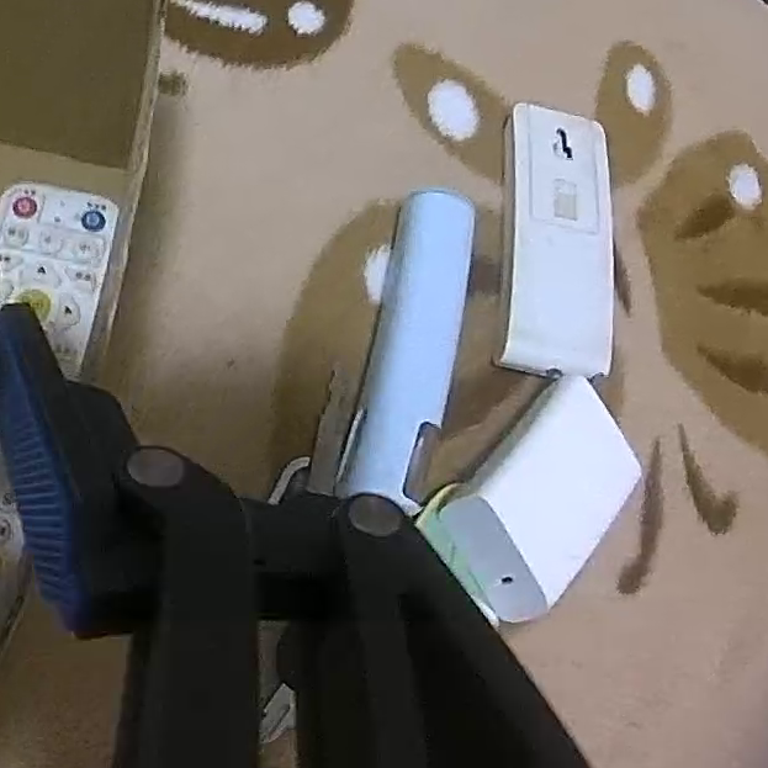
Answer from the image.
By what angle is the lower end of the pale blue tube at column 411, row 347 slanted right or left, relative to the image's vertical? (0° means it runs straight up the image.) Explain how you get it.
Ends: lower column 365, row 501; upper column 441, row 189
Result: left by 14°

